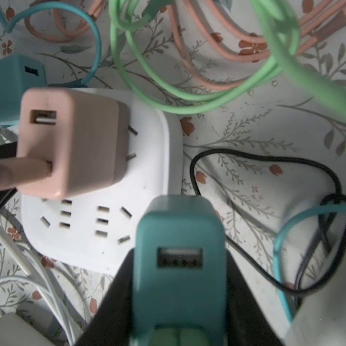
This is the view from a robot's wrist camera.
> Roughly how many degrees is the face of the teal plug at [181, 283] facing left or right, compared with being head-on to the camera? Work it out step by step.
Normal (right, down, forward): x=-0.05, y=0.10, z=-0.99
Result: 1° left.
